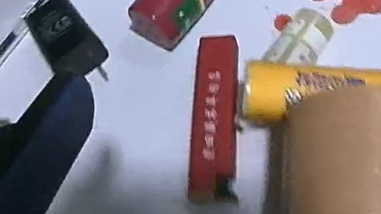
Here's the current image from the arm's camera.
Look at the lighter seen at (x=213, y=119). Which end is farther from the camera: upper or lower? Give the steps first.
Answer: Ends: upper (x=216, y=34); lower (x=212, y=203)
Axis, lower to upper (right, down, forward): x=0.07, y=-0.90, z=0.43
Result: upper
